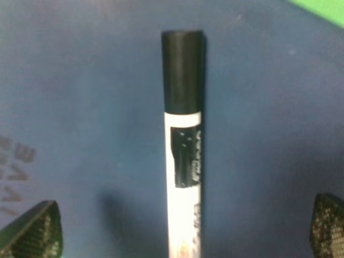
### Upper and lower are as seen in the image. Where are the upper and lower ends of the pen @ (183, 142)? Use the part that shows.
(183, 30) and (183, 257)

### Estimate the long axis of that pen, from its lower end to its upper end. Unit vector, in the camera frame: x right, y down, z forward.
(-0.01, -0.94, -0.34)

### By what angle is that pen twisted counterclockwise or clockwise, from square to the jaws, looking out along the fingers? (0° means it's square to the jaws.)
0°.

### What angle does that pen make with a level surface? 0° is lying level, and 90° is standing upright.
2°.

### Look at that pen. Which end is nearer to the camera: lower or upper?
Upper.

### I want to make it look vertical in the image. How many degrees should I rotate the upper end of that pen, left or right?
0°.

